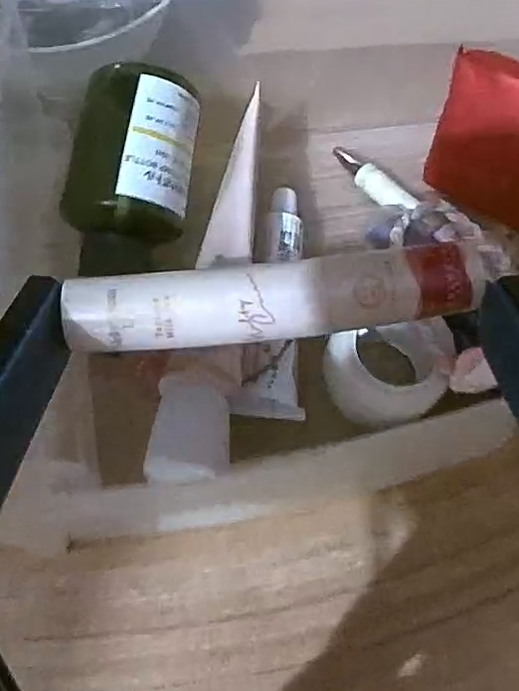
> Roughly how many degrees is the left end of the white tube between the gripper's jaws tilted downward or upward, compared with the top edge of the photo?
7° downward.
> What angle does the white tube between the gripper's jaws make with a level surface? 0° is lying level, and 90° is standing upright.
5°.
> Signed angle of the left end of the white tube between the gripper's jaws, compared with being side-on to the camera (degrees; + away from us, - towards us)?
-5
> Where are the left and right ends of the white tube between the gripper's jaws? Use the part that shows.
(x=62, y=322) and (x=488, y=268)
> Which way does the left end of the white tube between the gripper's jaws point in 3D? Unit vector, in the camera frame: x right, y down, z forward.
x=-0.99, y=0.13, z=-0.05
